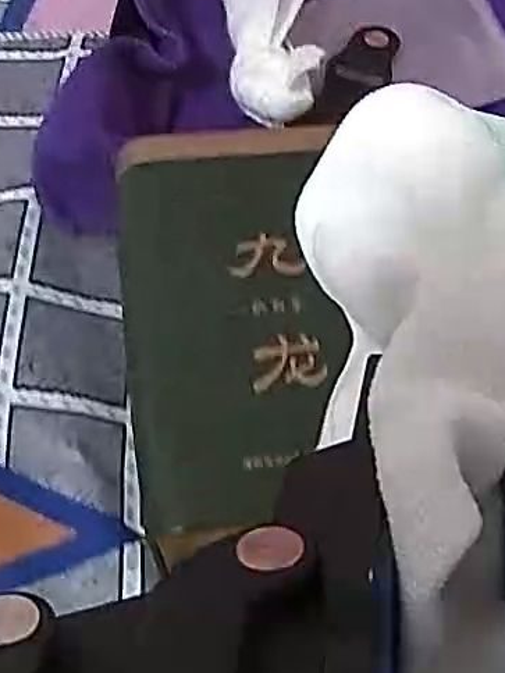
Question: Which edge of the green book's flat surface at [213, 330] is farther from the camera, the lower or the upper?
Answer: Upper.

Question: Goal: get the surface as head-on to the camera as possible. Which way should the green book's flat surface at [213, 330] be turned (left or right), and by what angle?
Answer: Turn it right by 4°.

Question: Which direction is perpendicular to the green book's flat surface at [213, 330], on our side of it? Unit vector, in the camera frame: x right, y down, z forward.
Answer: [-0.02, -0.48, -0.87]

